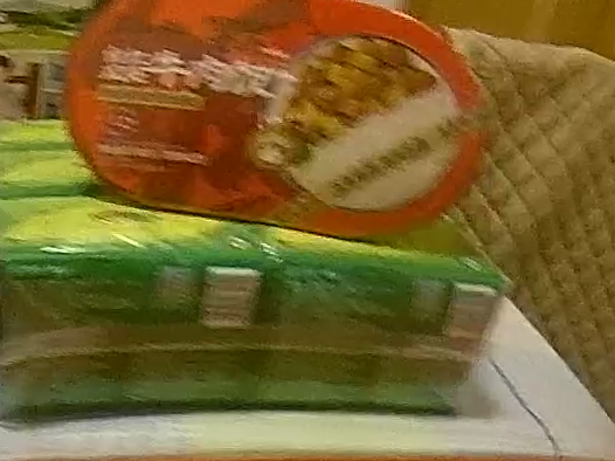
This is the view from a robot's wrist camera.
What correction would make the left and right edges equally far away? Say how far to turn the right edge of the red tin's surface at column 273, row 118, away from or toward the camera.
Turn it toward the camera by 4°
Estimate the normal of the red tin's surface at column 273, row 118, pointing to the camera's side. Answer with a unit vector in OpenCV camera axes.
[0.10, 0.11, -0.99]
